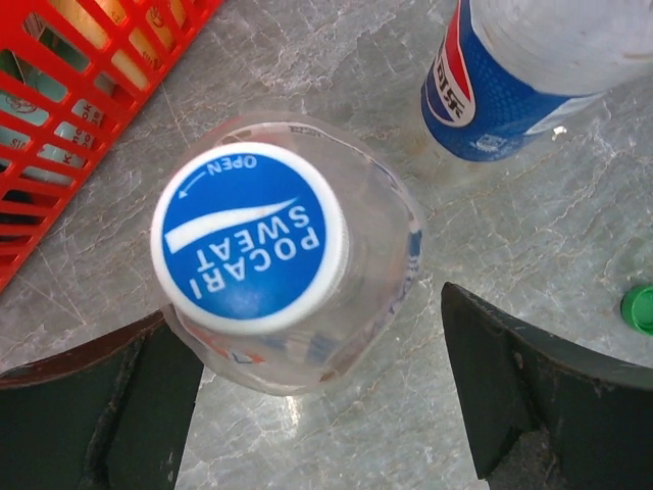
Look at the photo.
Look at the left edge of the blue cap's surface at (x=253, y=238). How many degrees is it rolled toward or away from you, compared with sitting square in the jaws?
7° away.

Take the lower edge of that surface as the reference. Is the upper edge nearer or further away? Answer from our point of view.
Further away.

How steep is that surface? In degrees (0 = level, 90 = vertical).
8°.

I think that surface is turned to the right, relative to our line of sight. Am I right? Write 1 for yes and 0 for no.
0

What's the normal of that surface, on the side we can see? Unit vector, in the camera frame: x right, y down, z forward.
x=-0.13, y=-0.16, z=-0.98

